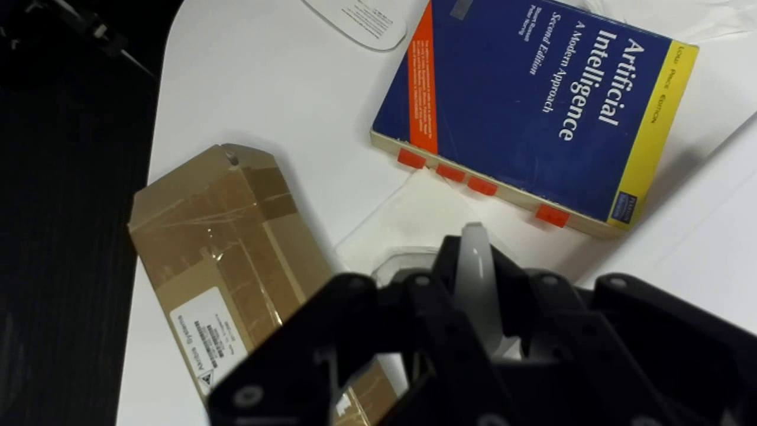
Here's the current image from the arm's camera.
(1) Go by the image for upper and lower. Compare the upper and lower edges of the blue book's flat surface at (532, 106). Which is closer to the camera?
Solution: Lower
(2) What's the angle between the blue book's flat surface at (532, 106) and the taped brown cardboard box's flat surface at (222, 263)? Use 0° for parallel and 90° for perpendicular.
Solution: 7 degrees
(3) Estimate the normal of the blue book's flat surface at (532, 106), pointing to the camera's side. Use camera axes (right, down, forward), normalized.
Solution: x=-0.08, y=-0.15, z=-0.99
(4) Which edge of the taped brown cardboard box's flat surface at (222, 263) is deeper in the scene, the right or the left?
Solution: Left
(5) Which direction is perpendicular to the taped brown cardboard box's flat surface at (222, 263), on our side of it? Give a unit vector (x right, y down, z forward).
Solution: x=-0.18, y=-0.09, z=-0.98
